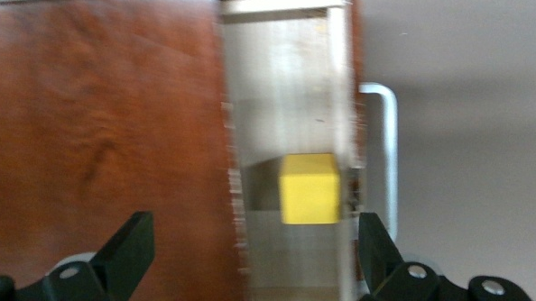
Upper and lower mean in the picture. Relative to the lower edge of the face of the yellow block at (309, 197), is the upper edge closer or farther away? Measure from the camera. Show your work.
Normal (right, down, forward): (-0.17, 0.36, -0.92)
Result: closer

